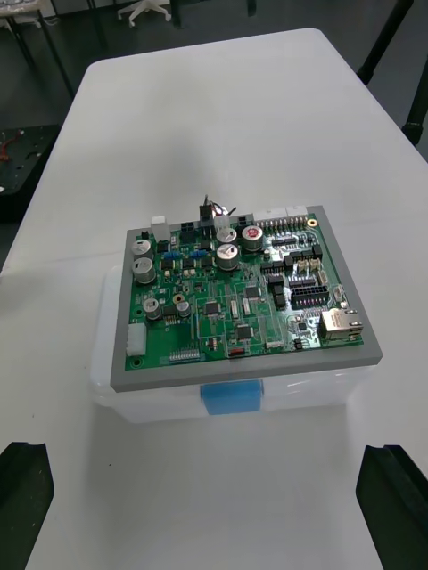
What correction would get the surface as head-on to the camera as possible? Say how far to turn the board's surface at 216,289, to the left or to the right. Turn it 7° to the right
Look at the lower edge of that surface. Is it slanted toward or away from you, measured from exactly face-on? Toward me
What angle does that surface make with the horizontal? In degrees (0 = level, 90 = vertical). 1°
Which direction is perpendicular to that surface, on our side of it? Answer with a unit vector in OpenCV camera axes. x=-0.10, y=-0.60, z=-0.79
